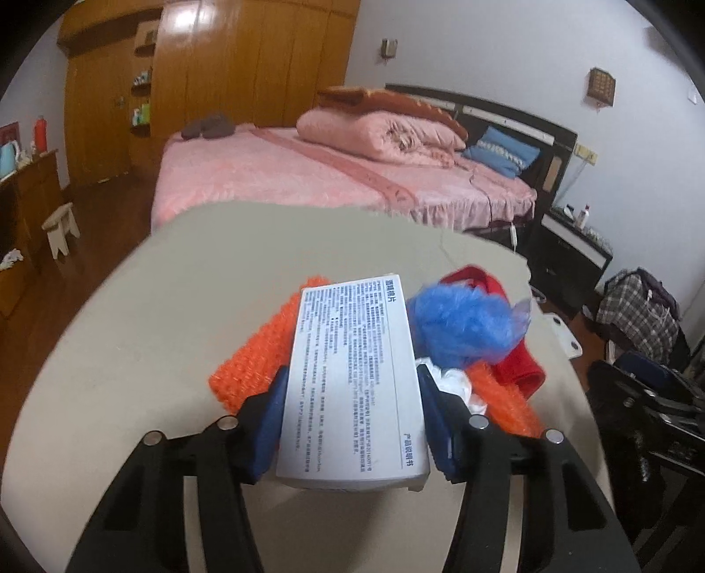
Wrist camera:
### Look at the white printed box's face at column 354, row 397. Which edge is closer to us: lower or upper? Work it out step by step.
Normal (right, down, forward): (-0.15, -0.75, -0.64)
Result: The lower edge

